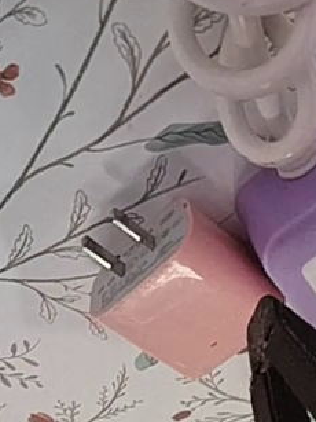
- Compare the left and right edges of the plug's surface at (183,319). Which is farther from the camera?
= the right edge
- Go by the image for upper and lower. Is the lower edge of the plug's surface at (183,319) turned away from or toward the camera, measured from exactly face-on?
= away from the camera
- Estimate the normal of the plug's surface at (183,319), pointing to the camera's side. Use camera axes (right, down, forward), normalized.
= [0.09, 0.48, -0.87]
